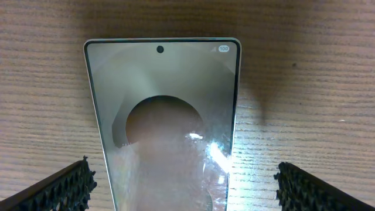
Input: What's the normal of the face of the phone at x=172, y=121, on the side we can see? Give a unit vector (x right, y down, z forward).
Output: [-0.03, 0.36, -0.93]
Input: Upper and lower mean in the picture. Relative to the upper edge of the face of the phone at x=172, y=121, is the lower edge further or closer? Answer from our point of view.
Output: further
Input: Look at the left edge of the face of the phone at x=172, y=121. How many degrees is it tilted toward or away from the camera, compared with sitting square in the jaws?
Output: away by 1 degree
